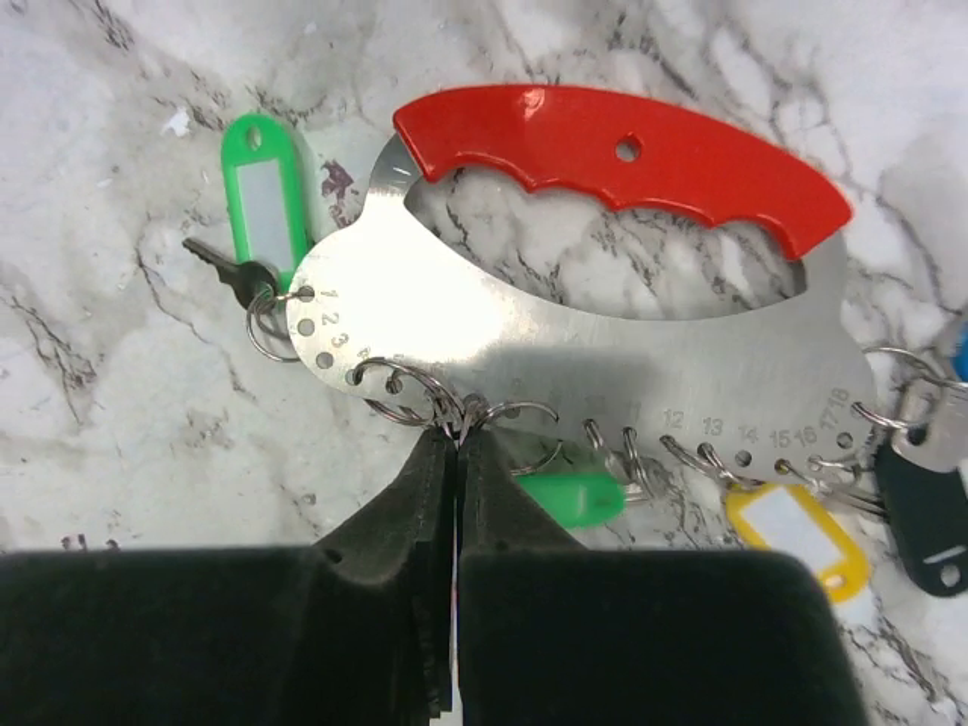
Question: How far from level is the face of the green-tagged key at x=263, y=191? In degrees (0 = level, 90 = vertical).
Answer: 5°

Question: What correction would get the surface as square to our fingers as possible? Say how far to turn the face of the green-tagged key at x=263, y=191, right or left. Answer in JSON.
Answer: {"turn": "left", "degrees": 1}

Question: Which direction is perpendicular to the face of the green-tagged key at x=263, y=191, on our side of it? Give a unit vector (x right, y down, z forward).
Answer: x=0.00, y=0.21, z=-0.98

